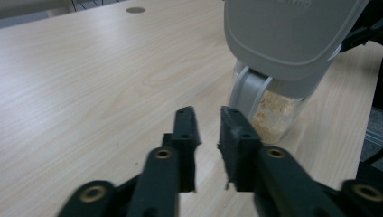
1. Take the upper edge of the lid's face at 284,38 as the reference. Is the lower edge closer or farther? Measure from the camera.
farther
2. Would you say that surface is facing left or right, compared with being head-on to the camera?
left
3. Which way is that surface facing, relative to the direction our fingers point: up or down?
down
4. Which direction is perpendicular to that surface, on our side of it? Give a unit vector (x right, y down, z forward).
x=-0.64, y=0.48, z=-0.60
